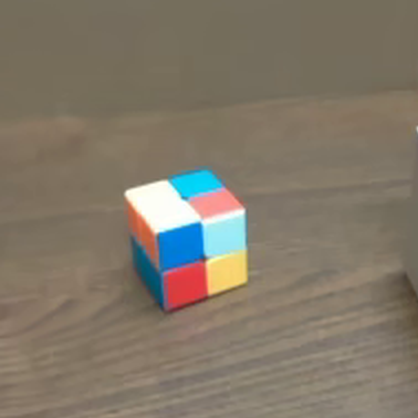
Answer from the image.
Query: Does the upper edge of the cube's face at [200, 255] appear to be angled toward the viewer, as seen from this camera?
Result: Yes.
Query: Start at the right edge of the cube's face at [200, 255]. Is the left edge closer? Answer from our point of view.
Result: Yes.
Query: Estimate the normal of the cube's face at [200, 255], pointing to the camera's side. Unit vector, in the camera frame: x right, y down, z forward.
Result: x=0.38, y=0.47, z=-0.80
